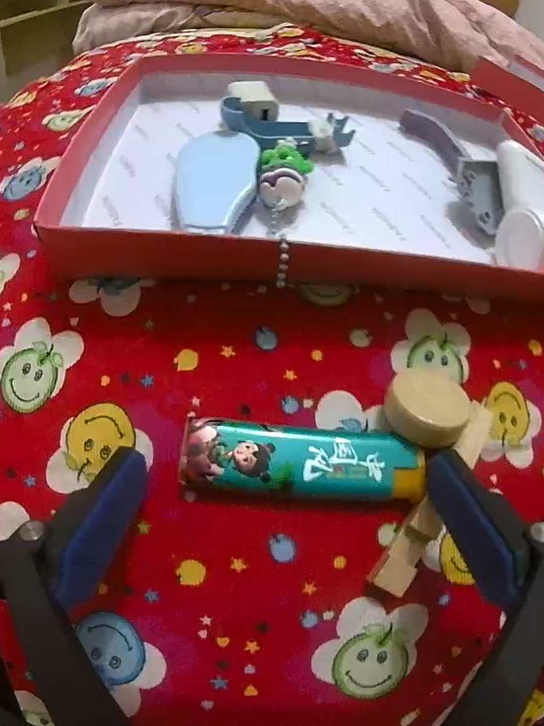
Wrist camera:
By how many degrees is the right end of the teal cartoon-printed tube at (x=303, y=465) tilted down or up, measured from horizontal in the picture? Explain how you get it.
Ends: right (x=425, y=471); left (x=181, y=450)
Result: 5 degrees down
